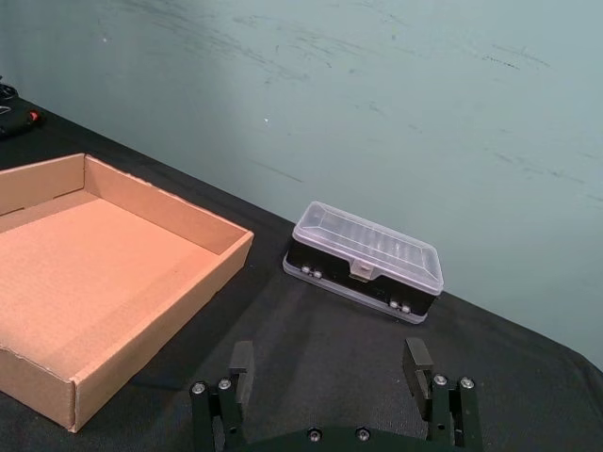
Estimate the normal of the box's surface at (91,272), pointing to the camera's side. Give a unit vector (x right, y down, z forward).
(0.31, -0.83, -0.45)
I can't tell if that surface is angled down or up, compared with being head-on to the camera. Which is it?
up
